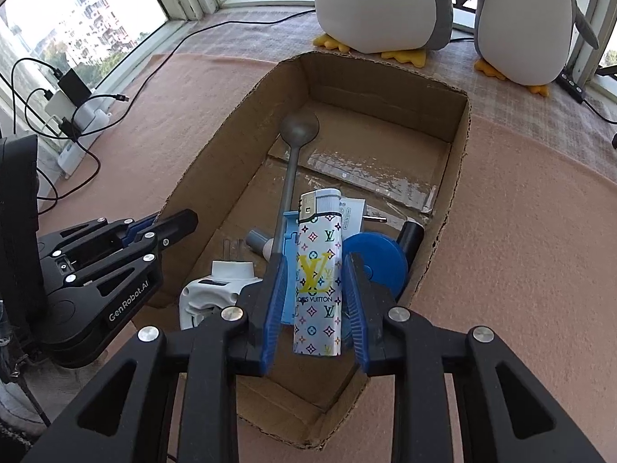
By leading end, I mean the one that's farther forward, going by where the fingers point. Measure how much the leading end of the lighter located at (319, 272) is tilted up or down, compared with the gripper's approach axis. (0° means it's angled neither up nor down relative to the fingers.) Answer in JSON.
{"direction": "up", "degrees": 50}
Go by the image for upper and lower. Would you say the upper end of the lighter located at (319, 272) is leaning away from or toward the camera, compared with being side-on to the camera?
Away
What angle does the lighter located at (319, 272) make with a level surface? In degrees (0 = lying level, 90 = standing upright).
4 degrees
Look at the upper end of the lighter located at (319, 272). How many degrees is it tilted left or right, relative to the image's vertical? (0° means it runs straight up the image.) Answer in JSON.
{"direction": "right", "degrees": 1}
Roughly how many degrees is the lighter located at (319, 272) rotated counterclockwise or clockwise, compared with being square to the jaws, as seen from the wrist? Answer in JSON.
{"direction": "clockwise", "degrees": 1}
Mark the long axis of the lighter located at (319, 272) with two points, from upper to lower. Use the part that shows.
(320, 188) and (318, 355)
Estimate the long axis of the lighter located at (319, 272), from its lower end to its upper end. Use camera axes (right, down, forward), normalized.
x=0.03, y=-0.96, z=0.28
